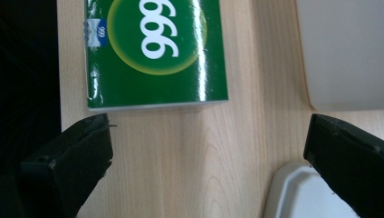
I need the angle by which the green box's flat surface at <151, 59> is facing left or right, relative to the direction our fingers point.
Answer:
Right by 10°
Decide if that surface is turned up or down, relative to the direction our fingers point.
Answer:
Up
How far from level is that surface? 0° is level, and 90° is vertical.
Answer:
1°
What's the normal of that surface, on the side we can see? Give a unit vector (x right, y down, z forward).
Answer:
[0.17, -0.05, -0.98]
